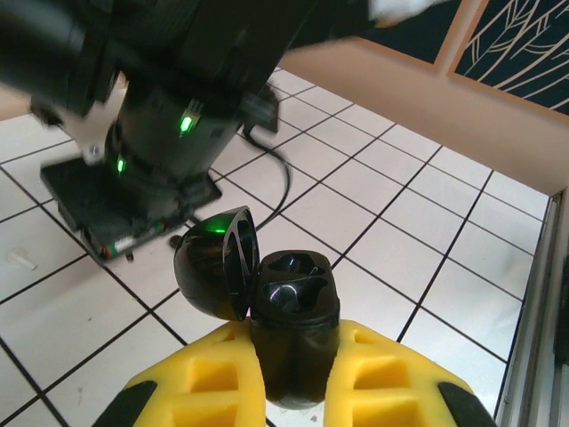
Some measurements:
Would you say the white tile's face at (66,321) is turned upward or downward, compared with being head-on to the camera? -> up
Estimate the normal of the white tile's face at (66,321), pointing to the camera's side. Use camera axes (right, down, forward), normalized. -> (0.17, -0.72, -0.67)
